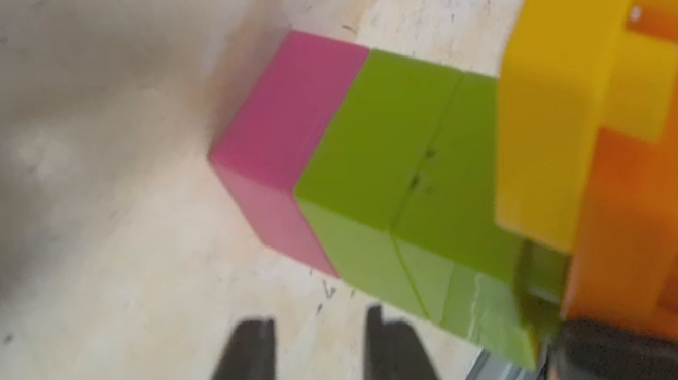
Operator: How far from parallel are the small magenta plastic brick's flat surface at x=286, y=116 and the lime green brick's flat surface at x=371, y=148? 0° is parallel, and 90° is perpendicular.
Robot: 1°.
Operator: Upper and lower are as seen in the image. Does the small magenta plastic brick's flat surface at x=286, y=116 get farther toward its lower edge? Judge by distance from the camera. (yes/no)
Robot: No.
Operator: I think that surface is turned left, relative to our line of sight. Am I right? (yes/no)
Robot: Yes.
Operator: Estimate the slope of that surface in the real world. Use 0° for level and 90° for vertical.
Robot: 89°.
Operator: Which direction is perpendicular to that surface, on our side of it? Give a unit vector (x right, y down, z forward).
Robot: x=-0.27, y=-0.47, z=-0.84
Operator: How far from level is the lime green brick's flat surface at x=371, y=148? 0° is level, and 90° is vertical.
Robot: 89°.
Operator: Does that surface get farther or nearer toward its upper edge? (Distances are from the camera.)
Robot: Farther.
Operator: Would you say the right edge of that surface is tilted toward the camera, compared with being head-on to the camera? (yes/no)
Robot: Yes.
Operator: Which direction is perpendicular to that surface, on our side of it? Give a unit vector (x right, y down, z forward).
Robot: x=-0.27, y=-0.48, z=-0.84
